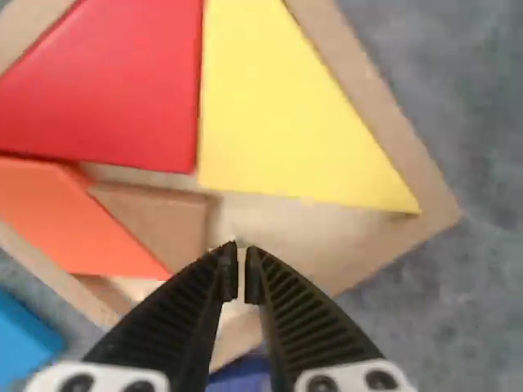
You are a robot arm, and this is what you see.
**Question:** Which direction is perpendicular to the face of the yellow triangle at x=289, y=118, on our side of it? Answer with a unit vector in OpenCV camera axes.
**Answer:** (0.04, 0.41, -0.91)

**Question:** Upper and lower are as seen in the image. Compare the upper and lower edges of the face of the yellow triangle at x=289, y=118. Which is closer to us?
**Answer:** Upper.

